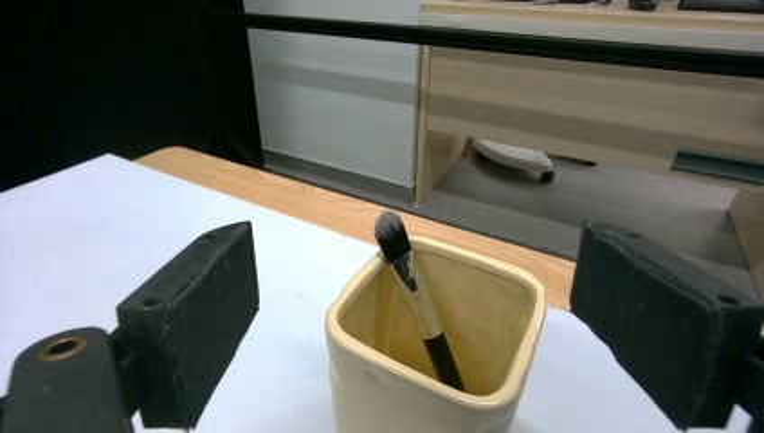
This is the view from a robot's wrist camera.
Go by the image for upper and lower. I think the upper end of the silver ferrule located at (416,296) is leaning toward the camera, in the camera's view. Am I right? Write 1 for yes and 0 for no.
1
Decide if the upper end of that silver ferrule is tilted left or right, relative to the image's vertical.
left
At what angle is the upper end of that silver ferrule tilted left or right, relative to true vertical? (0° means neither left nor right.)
left by 29 deg
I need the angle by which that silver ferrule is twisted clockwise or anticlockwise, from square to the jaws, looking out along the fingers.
anticlockwise by 24 deg
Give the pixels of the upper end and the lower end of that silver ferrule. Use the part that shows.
(399,256) and (434,337)
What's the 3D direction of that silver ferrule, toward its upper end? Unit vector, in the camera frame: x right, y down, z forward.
x=-0.39, y=-0.92, z=-0.10
